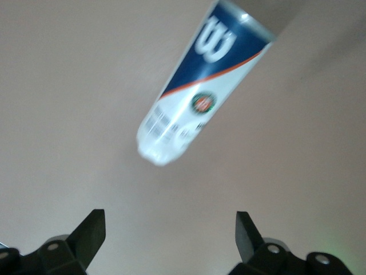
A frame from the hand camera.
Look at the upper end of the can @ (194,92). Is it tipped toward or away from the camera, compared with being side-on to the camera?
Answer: Toward the camera
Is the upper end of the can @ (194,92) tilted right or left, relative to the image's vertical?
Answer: Right
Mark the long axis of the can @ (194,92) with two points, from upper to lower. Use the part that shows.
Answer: (249,14) and (147,160)
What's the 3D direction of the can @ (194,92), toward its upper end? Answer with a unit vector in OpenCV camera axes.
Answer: x=0.52, y=-0.67, z=-0.53
